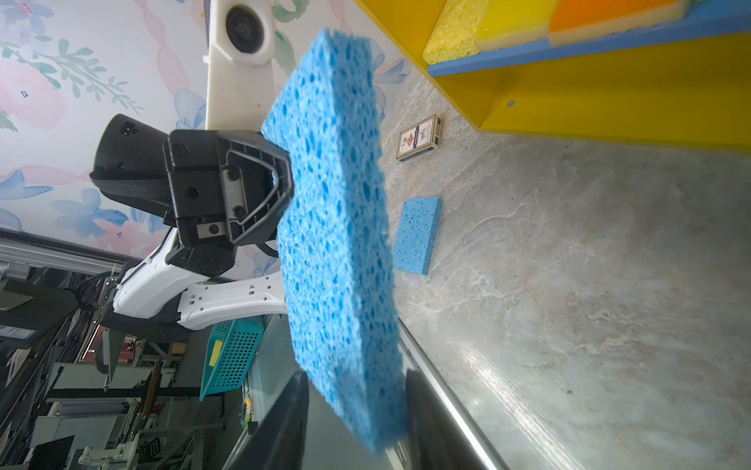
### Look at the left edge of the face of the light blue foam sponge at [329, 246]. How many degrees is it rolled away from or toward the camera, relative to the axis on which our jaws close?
away from the camera by 58 degrees

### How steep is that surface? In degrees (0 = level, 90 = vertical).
26 degrees

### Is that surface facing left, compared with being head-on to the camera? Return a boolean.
true

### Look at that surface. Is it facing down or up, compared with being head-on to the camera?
down

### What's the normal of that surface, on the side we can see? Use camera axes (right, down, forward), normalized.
x=-0.80, y=0.15, z=-0.58

